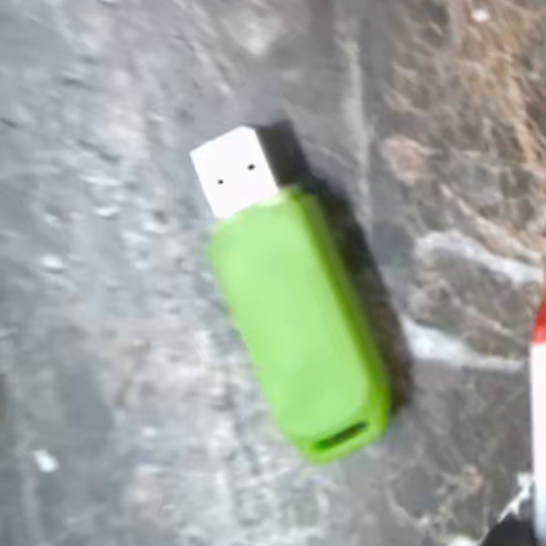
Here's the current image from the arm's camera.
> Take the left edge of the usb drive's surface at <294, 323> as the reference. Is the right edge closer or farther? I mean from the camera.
closer
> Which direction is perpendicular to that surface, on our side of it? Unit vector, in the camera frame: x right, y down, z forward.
(-0.40, 0.18, -0.90)
